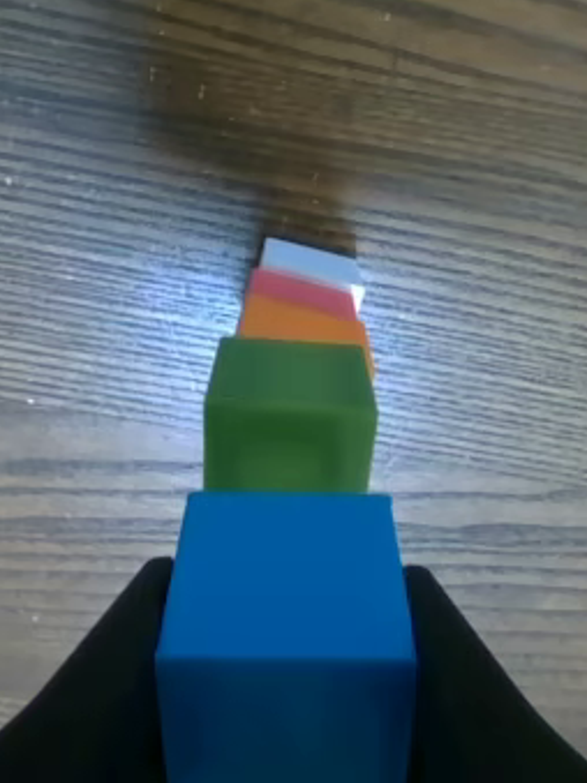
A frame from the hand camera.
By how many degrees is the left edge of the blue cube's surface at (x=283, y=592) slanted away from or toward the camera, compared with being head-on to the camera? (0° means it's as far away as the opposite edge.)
toward by 2°
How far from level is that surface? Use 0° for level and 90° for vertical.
79°
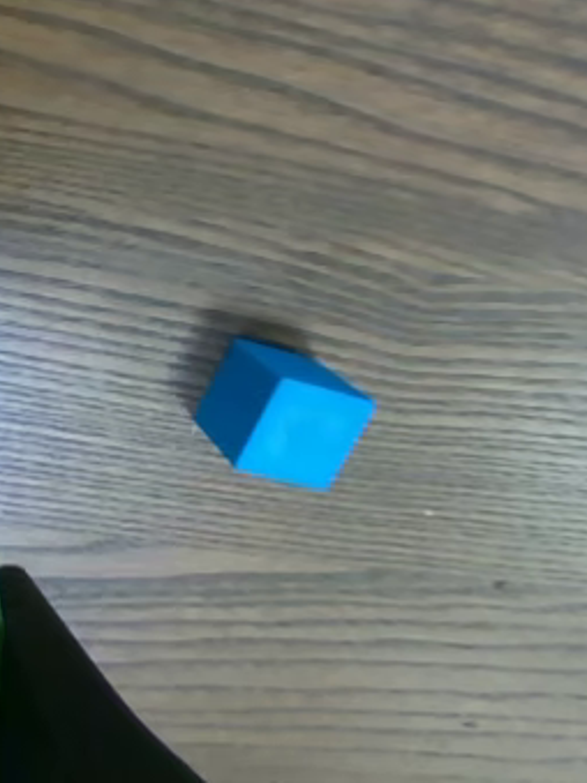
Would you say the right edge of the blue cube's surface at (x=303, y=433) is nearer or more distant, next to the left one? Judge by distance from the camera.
more distant
